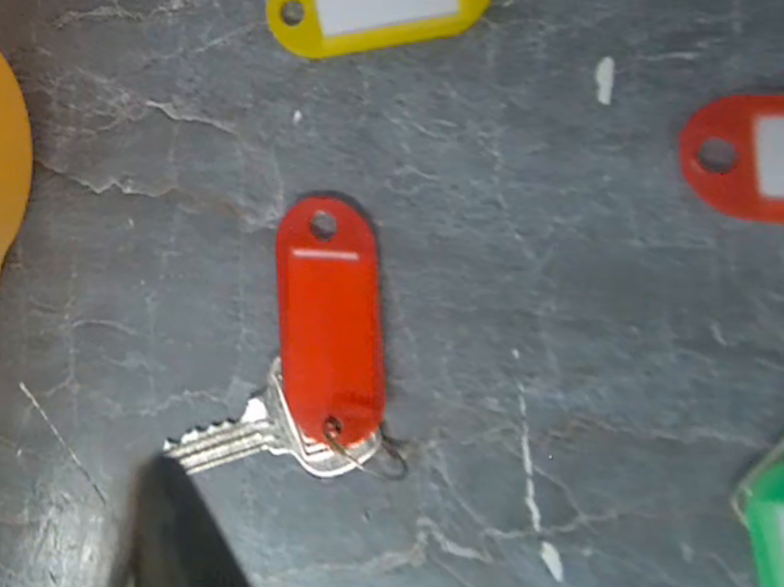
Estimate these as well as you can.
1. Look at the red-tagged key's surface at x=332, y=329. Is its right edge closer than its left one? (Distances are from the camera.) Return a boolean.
true
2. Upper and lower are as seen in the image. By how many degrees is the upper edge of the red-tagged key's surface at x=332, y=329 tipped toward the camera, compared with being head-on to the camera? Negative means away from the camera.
6
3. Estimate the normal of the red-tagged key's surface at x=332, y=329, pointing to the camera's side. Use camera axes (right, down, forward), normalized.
[-0.14, 0.07, -0.99]
